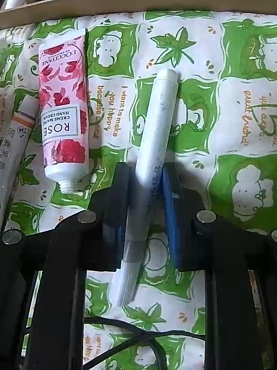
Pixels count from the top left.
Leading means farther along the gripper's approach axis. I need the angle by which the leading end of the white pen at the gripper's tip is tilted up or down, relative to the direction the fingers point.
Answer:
64° up
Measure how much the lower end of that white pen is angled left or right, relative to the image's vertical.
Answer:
11° left
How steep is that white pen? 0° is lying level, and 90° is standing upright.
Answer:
3°
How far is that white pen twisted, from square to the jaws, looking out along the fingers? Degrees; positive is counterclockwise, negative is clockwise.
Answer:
-11
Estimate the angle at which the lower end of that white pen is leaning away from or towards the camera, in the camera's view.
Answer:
8° away
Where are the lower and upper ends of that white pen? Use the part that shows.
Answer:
121,307 and 166,67
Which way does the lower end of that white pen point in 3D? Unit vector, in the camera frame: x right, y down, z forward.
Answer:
x=-0.18, y=0.98, z=0.10
